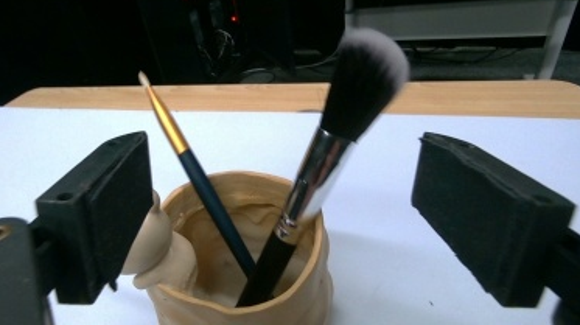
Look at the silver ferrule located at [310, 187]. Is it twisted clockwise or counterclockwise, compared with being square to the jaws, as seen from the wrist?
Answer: Clockwise
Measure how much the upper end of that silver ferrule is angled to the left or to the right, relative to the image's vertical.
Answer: To the right by 25°
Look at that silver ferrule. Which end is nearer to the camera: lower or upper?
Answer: The upper end
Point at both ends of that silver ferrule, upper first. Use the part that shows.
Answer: [335, 134] and [285, 241]
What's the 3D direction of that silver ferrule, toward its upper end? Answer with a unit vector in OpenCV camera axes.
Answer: x=0.38, y=-0.87, z=-0.32
